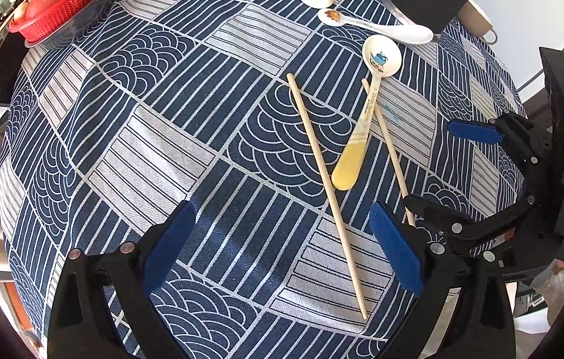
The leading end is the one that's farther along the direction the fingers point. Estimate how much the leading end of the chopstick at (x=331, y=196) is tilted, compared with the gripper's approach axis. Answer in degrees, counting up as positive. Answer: 57
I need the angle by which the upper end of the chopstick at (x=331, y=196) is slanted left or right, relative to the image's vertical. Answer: 17° left
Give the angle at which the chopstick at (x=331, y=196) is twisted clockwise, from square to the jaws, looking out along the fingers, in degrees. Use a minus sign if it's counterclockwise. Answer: -19
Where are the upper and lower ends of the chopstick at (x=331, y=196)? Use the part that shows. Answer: (x=288, y=73) and (x=365, y=319)
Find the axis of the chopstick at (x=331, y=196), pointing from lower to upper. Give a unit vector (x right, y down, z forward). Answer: x=-0.28, y=-0.95, z=0.12
